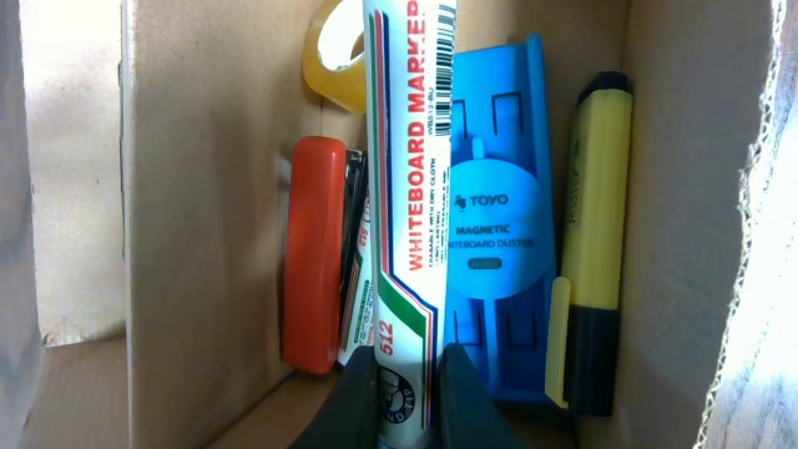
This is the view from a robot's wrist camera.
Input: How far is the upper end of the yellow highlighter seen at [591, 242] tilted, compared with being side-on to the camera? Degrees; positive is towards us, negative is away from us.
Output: -8
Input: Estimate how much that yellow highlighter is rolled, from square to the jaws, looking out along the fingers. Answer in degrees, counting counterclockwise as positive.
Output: -9
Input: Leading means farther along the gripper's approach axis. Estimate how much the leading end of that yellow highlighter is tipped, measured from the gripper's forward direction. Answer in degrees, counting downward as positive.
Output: -57
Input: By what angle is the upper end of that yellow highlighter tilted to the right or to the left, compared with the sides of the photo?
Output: 5 deg right
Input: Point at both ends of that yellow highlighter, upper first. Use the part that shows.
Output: [604, 72] and [576, 412]
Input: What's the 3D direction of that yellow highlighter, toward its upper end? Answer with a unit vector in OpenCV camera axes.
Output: [0.14, -0.98, 0.12]
